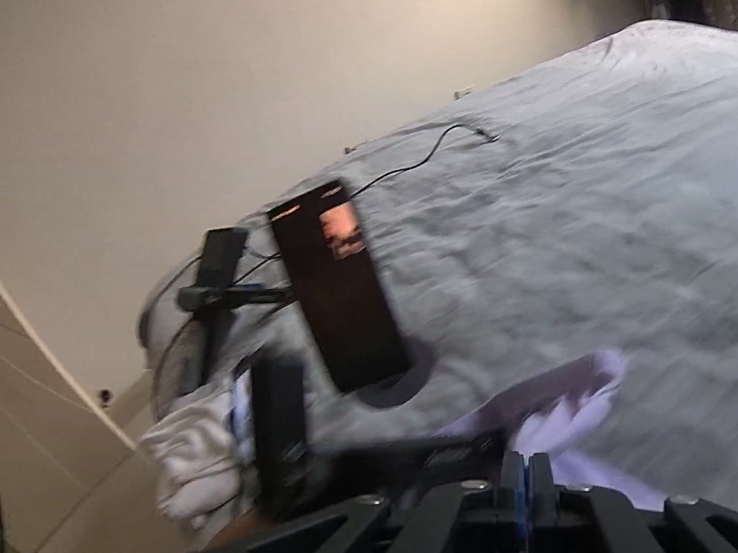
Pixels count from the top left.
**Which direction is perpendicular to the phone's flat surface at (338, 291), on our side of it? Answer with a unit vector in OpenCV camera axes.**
(-0.23, 0.12, -0.97)

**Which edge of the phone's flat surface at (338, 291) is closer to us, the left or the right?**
The right edge

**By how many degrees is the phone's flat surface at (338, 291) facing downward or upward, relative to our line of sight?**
9° downward

